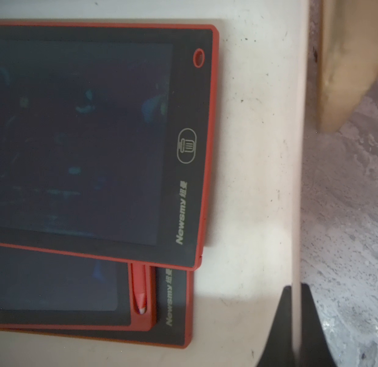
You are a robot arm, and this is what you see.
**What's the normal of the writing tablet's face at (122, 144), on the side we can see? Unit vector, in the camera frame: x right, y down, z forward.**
(-0.53, 0.02, -0.85)

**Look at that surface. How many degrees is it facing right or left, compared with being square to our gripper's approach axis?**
Left by 5 deg.

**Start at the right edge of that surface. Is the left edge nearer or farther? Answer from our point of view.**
Farther.

